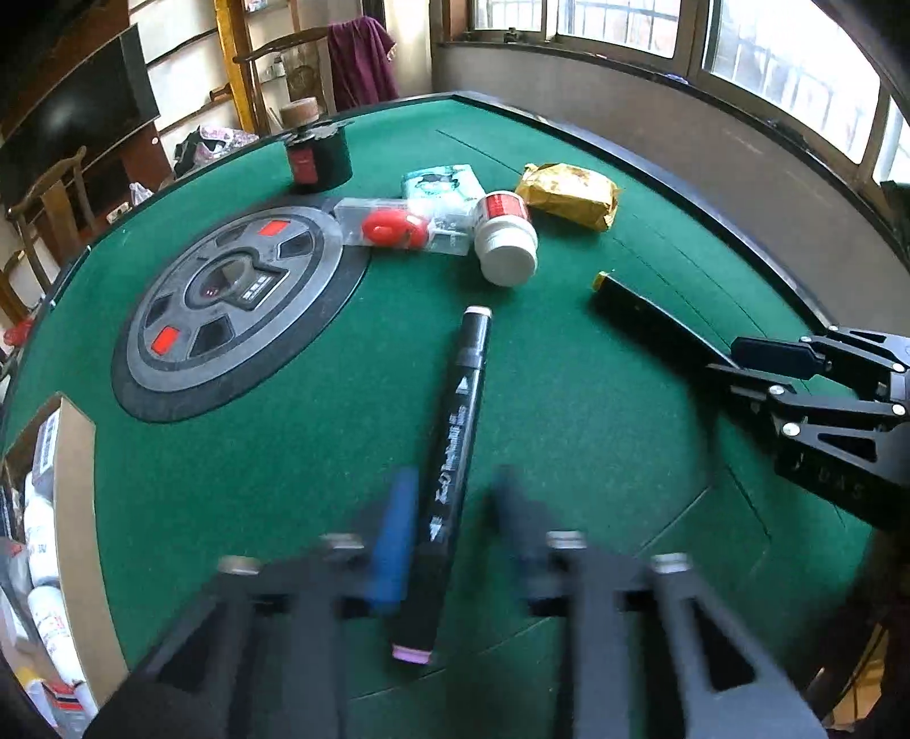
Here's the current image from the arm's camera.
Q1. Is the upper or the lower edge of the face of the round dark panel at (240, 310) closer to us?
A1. The lower edge

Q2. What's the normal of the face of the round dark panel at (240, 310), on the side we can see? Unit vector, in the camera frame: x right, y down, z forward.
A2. (-0.01, -0.57, -0.82)

